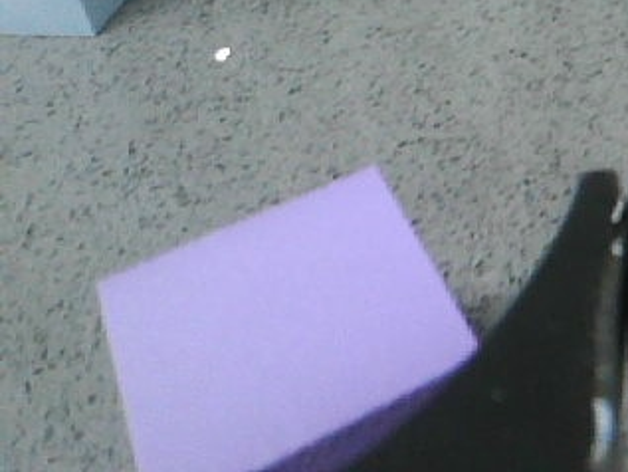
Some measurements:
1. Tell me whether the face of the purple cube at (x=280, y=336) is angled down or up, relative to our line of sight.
up
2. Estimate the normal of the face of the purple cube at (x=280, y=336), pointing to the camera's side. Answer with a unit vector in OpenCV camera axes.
[-0.20, -0.65, -0.73]
